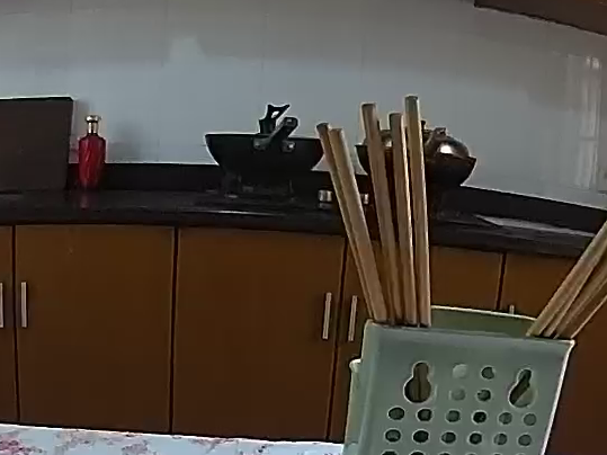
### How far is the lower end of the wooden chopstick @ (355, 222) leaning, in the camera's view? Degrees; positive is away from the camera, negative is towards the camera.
22

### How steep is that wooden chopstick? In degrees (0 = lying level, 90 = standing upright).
63°

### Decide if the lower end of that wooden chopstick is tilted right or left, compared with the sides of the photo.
right

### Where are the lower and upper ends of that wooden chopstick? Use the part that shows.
(381, 323) and (327, 123)

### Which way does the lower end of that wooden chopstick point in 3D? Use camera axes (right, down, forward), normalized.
[0.27, 0.89, 0.36]

